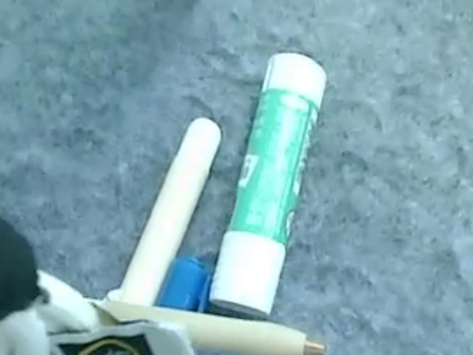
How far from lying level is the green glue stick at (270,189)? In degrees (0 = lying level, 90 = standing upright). 0°
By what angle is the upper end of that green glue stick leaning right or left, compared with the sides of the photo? right by 13°
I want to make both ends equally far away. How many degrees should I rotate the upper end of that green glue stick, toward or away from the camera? turn it toward the camera by 20°
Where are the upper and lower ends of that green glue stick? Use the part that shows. (300,54) and (241,314)
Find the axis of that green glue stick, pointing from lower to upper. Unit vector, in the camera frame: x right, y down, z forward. [0.23, -0.91, 0.33]
